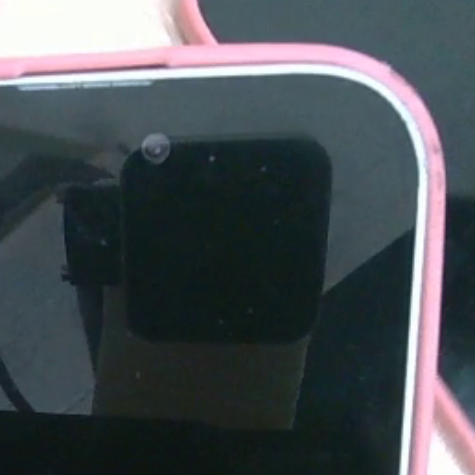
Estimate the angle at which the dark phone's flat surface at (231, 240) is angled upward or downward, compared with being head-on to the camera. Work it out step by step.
Normal (right, down, forward): (0.05, 0.02, -1.00)
Result: 1° down
